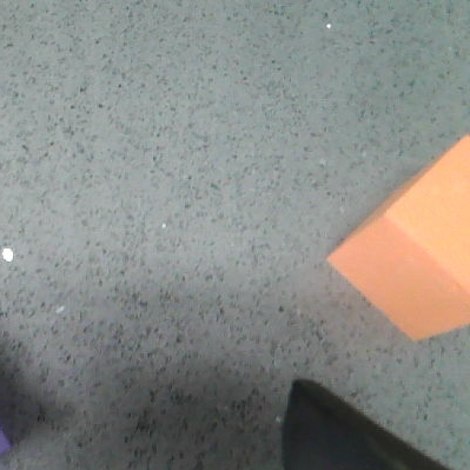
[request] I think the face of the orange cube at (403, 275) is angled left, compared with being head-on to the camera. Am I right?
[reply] yes
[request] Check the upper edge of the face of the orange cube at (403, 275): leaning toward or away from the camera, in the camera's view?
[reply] toward the camera
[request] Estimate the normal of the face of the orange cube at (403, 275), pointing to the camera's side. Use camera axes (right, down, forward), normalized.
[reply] x=-0.65, y=0.62, z=-0.44
